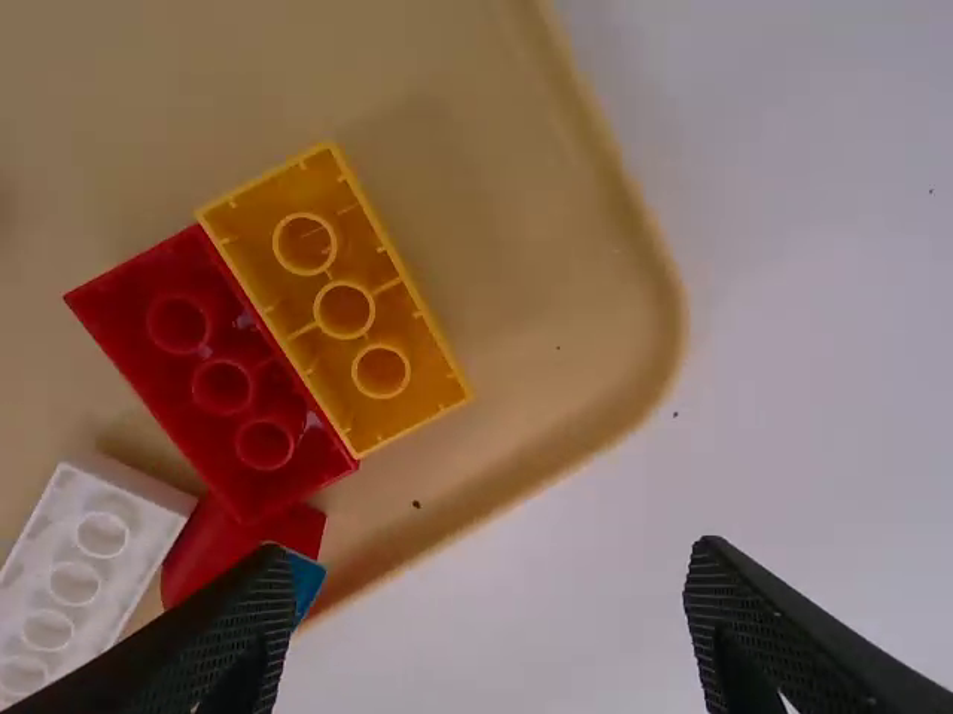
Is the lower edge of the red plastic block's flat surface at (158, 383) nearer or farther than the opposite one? farther
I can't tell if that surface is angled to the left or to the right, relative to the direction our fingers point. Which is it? right
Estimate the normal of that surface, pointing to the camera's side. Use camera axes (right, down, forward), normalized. [0.24, 0.14, -0.96]
